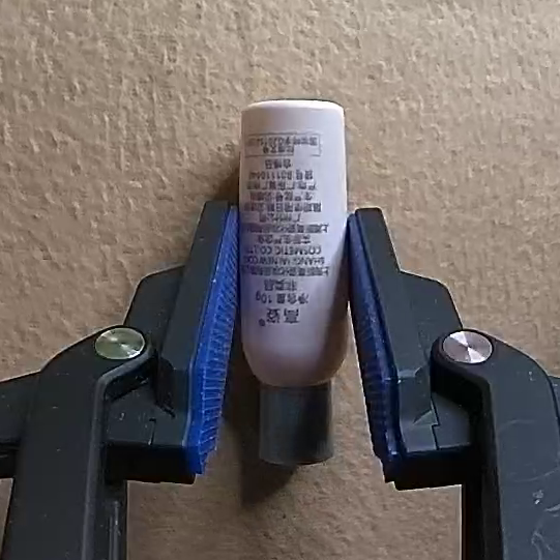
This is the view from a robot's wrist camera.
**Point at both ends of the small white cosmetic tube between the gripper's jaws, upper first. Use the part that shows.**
column 298, row 99 and column 289, row 469

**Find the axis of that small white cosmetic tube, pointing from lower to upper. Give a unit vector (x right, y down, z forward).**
[0.02, -0.98, -0.21]

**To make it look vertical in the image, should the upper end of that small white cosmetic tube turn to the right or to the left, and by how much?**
turn it left by 1 deg

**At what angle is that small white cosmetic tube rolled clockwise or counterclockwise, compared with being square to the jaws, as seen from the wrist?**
CW by 1 deg

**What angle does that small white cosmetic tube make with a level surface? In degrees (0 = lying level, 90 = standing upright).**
12 deg

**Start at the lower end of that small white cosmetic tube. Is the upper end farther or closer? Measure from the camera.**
closer

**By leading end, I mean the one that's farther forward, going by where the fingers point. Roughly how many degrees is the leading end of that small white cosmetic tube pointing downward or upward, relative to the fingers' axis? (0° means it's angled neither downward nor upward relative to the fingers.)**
up by 67 deg

